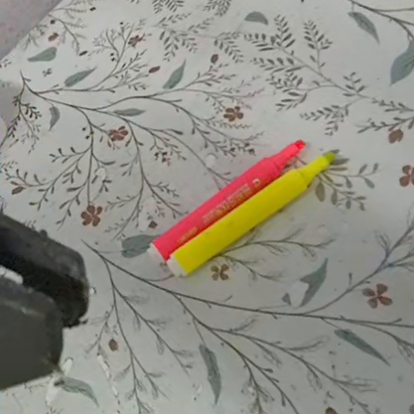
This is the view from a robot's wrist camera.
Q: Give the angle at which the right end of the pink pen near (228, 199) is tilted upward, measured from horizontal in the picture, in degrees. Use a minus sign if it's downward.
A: 36
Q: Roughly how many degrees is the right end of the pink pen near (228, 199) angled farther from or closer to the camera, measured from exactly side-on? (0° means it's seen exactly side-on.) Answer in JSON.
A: {"direction": "farther", "degrees": 14}
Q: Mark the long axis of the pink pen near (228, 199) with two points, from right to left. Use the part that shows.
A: (305, 142) and (155, 253)
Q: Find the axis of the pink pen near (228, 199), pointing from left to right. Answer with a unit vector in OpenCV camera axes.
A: x=0.79, y=-0.57, z=0.22
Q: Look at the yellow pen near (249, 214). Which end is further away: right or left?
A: the right end
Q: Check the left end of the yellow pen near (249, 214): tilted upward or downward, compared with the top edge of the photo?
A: down
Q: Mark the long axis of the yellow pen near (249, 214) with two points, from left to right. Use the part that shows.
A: (171, 271) and (333, 154)
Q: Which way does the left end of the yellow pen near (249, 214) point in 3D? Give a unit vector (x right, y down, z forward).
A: x=-0.80, y=0.57, z=-0.17
